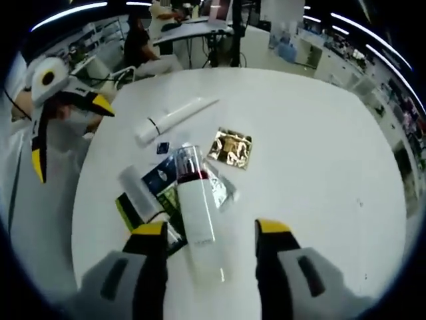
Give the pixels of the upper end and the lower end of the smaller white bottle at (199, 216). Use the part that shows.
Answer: (188, 146) and (215, 283)
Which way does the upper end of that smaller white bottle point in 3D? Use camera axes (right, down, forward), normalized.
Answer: x=-0.21, y=-0.87, z=0.44
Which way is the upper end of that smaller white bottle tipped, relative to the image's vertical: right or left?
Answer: Left
